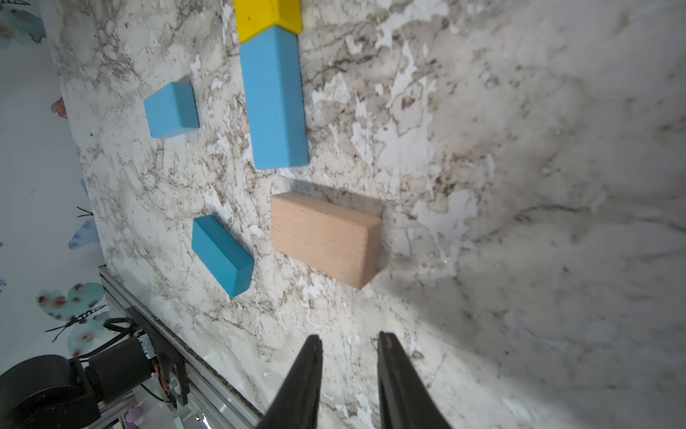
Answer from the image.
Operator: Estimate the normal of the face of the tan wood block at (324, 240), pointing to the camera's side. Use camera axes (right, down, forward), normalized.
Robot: (-0.56, 0.21, -0.80)
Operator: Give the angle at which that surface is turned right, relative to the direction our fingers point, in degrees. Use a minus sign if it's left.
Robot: -34
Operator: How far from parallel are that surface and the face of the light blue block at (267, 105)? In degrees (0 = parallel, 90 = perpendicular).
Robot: 1 deg
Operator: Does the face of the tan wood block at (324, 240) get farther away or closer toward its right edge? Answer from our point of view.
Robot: closer
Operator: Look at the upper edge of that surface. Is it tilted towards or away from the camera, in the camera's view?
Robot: towards the camera
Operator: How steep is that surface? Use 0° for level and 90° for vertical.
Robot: 0 deg
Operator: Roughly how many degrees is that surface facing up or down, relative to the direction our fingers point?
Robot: up by 12 deg
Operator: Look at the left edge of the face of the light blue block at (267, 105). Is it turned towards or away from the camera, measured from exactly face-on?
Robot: away from the camera
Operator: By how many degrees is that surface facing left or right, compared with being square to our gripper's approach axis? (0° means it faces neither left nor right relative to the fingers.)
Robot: left by 34 deg
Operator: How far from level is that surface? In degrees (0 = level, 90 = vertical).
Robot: 1 deg
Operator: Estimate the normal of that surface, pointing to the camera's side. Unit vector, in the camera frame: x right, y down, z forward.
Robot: (-0.56, 0.21, -0.80)
